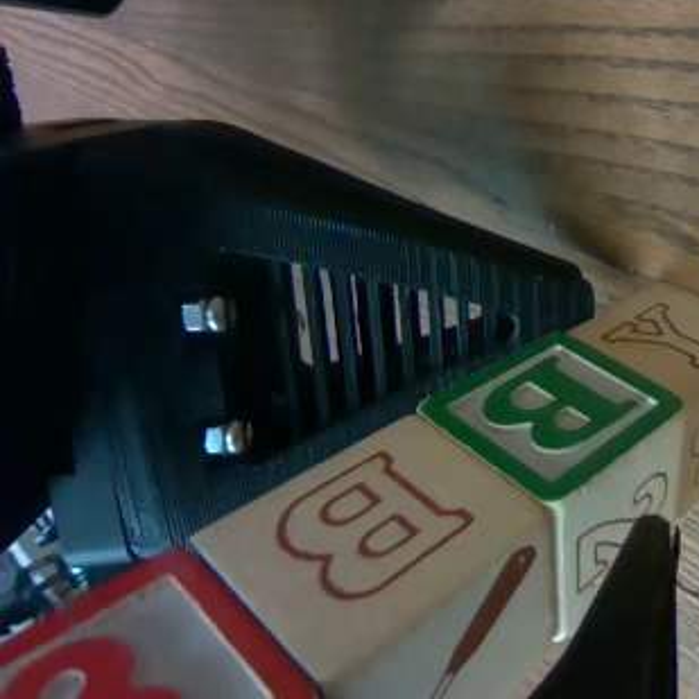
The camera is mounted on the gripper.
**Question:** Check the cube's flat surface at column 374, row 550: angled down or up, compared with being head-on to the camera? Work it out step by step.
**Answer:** Normal (right, down, forward): x=-0.11, y=-0.80, z=-0.58
Result: up

